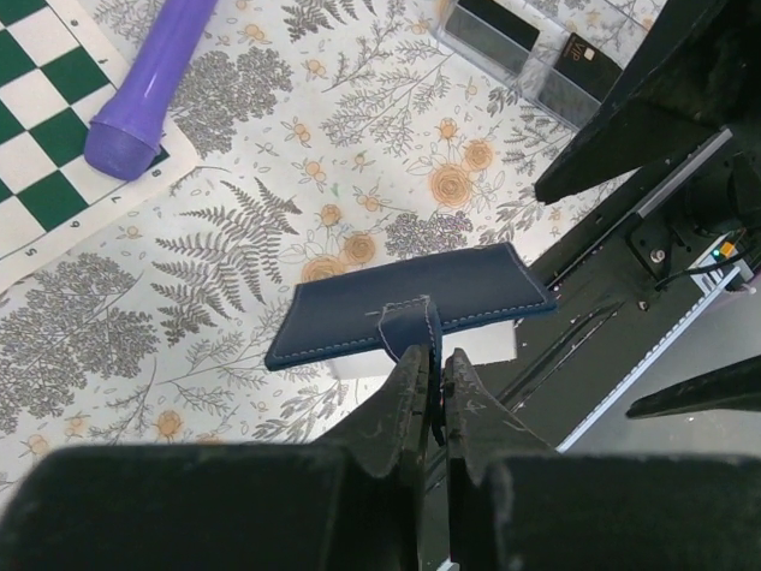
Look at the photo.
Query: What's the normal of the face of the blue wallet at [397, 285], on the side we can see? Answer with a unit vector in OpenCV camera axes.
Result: (-0.22, -0.90, -0.37)
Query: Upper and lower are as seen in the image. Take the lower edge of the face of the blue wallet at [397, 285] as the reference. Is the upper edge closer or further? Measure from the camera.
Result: Further
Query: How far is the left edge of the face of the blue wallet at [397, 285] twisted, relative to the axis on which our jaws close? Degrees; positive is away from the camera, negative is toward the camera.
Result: 10
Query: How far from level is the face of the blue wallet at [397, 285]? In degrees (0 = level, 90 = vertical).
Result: 67°
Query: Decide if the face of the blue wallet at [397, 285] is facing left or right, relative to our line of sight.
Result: Left
